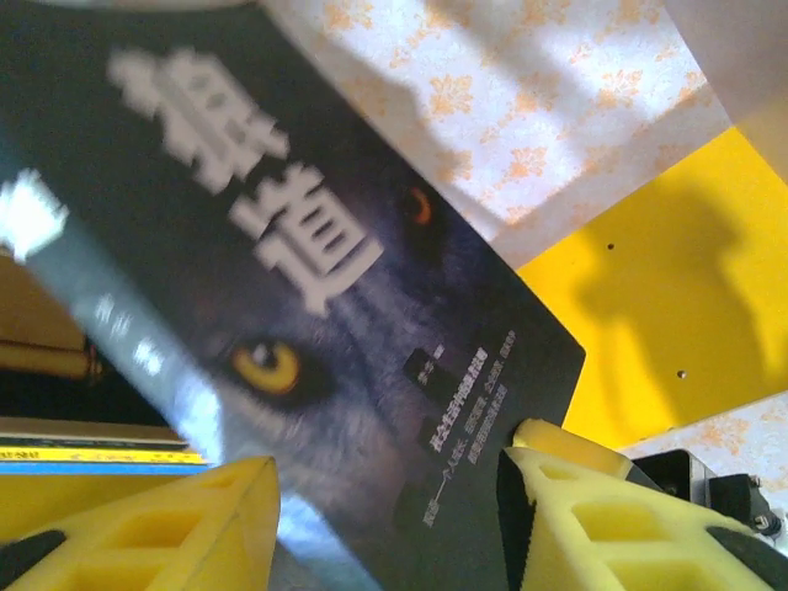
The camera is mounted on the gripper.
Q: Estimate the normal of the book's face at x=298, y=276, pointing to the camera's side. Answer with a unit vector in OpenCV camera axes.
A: [0.57, -0.42, -0.71]
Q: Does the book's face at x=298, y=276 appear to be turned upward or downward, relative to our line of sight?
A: Up.
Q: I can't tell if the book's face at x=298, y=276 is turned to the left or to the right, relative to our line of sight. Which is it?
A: Right.
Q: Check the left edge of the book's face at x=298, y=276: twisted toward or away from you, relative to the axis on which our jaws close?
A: Toward.
